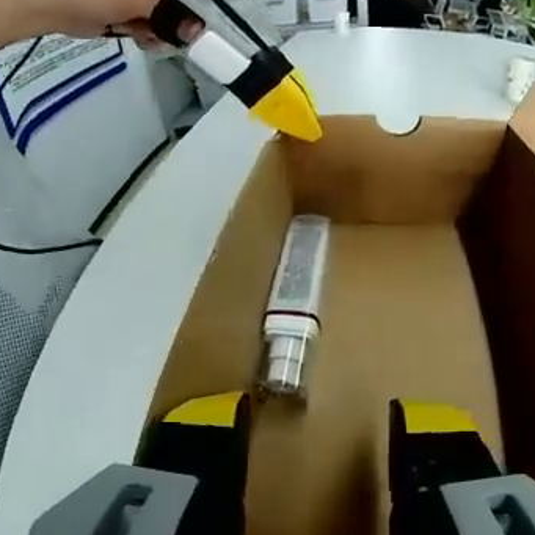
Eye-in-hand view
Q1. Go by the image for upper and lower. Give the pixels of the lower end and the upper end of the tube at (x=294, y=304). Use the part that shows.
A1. (x=278, y=395) and (x=310, y=214)

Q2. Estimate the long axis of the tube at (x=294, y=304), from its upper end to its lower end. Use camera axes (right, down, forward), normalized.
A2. (-0.20, 0.79, -0.58)

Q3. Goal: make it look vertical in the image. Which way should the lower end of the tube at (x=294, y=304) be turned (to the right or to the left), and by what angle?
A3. Turn it right by 10 deg.

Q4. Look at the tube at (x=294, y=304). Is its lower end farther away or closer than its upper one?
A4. Closer.

